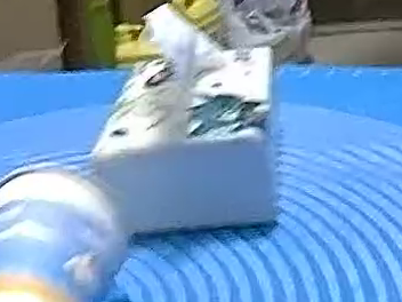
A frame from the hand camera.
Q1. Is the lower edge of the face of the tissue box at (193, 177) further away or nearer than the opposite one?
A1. further away

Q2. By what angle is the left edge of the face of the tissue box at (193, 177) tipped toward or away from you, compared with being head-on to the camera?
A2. away from me by 7°

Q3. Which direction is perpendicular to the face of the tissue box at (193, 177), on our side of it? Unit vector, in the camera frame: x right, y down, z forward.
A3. x=-0.11, y=0.36, z=-0.93

